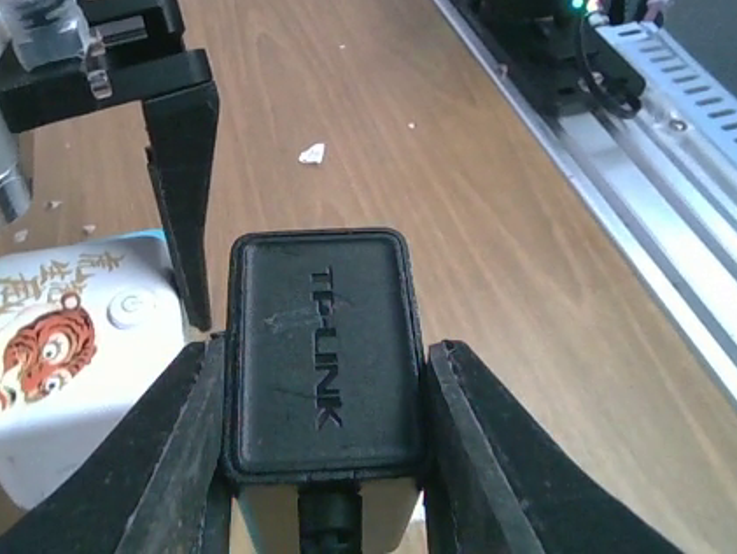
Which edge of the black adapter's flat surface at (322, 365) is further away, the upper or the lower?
upper
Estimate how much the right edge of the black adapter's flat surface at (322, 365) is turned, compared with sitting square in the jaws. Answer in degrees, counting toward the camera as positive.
-3
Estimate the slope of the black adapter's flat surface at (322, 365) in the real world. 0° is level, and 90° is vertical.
5°
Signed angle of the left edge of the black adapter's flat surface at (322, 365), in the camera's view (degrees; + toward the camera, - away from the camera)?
2
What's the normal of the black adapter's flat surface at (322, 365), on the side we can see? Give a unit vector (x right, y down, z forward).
x=0.08, y=-0.51, z=-0.86
